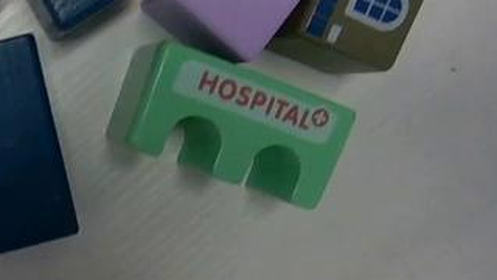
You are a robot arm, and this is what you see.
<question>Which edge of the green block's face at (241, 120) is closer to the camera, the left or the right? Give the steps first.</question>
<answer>Normal (right, down, forward): [0.39, 0.11, -0.91]
Result: Left.</answer>
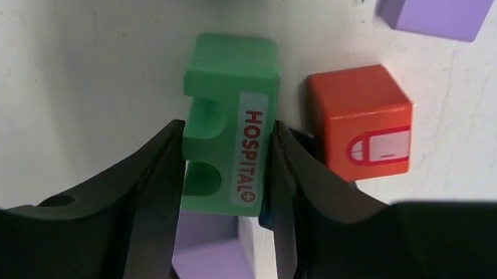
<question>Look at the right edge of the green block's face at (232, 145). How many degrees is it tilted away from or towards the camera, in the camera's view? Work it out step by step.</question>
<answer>Normal (right, down, forward): [-0.04, 0.49, -0.87]
Result: Towards by 5°.</answer>
